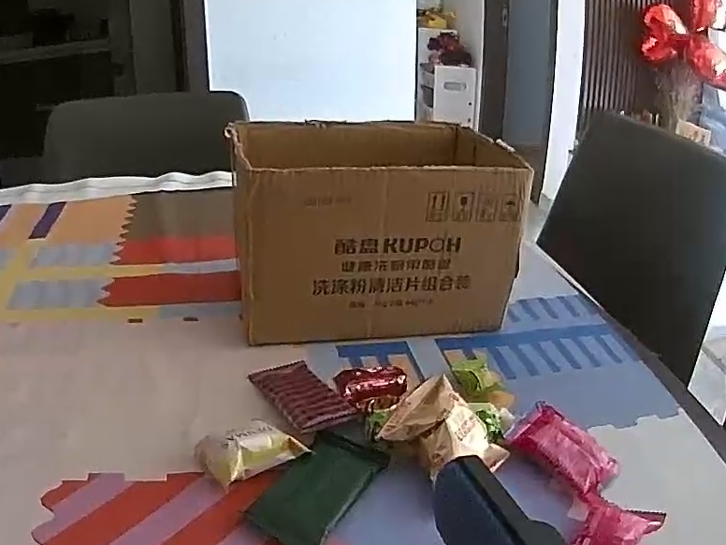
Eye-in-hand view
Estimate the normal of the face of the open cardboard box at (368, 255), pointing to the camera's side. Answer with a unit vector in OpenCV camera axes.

x=0.23, y=0.49, z=-0.84

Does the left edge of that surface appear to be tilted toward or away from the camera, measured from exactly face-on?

toward

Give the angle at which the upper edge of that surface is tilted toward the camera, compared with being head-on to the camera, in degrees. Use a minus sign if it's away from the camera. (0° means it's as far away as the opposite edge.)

28

